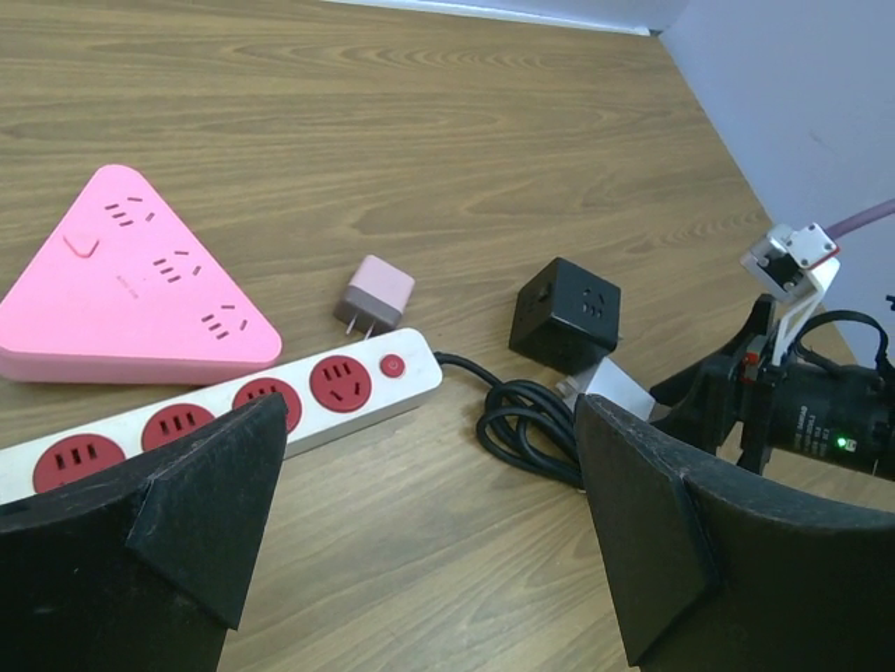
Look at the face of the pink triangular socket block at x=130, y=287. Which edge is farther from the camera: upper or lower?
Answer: upper
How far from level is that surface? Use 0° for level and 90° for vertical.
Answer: 10 deg
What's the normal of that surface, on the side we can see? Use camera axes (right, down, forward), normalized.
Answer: (0.52, -0.48, -0.70)
